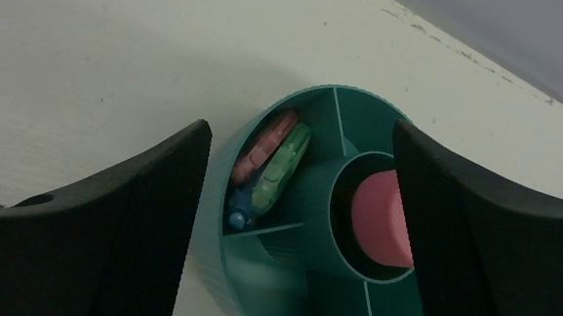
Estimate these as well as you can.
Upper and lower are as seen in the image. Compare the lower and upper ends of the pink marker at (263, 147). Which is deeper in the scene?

Upper.

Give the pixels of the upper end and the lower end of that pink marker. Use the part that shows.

(294, 112) and (231, 183)

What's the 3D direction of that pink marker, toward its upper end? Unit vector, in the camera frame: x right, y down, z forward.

x=0.54, y=-0.65, z=0.53

